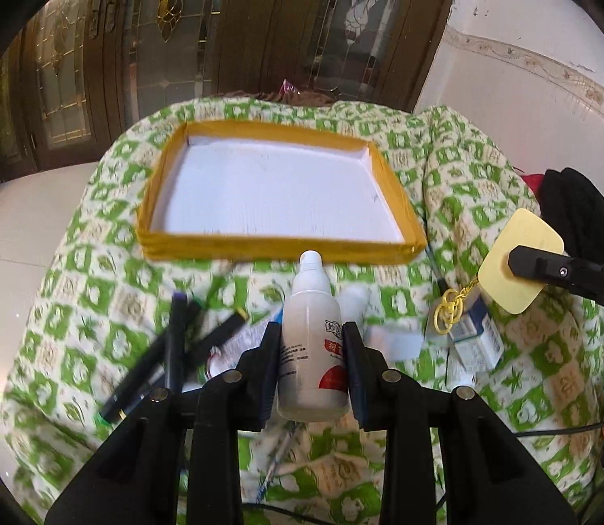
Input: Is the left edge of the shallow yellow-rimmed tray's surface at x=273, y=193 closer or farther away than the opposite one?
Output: closer
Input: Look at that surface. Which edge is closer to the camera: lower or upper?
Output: lower
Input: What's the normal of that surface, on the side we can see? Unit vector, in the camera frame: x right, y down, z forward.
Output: [0.23, -0.54, -0.81]
